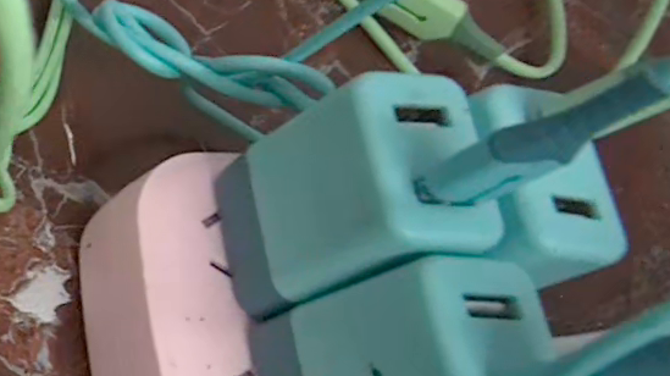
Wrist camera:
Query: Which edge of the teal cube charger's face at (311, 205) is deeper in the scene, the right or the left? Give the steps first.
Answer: Normal (right, down, forward): (-0.74, -0.07, -0.67)
Result: left
